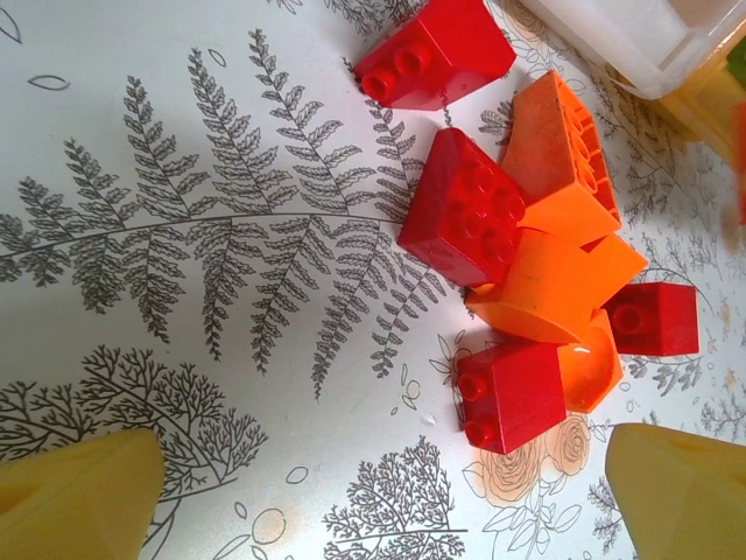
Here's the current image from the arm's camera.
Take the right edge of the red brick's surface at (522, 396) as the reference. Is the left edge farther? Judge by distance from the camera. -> no
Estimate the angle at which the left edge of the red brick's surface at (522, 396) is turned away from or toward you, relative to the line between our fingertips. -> toward by 35 deg
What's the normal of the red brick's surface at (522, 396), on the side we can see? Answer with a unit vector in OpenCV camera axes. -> x=0.56, y=-0.09, z=-0.82
